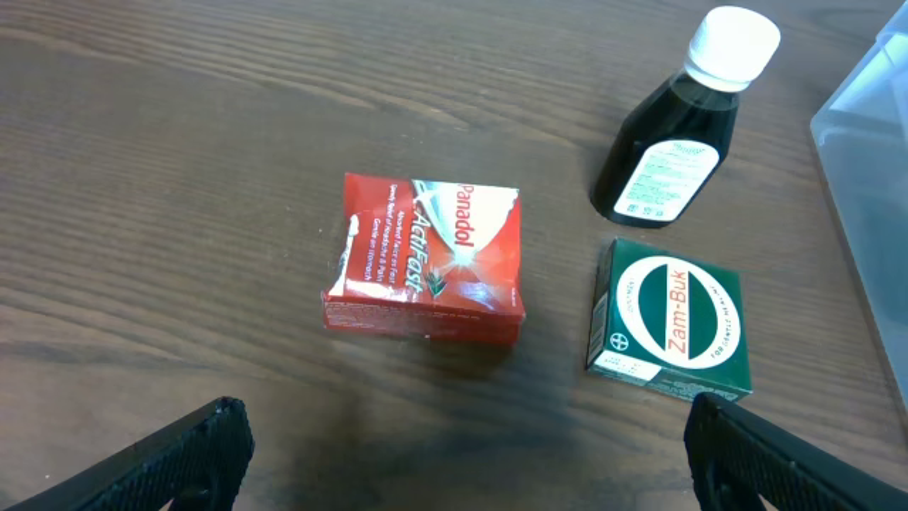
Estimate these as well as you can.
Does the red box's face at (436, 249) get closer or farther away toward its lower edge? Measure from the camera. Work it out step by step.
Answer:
Normal (right, down, forward): [0.17, -0.50, -0.85]
Result: Closer.
